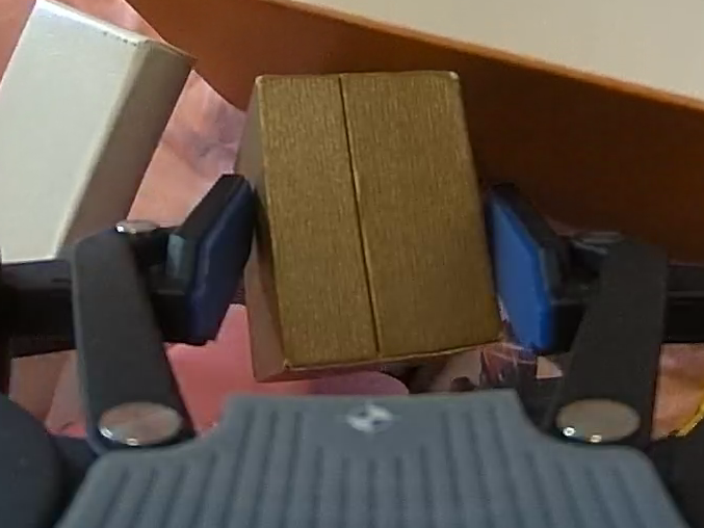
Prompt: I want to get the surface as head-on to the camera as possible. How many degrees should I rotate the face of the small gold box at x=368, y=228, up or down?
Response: Turn it 15 degrees down.

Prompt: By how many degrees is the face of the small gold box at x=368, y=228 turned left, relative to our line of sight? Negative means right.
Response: -7

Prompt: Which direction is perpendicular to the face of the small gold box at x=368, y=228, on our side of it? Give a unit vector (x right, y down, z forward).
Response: (0.10, -0.22, -0.97)

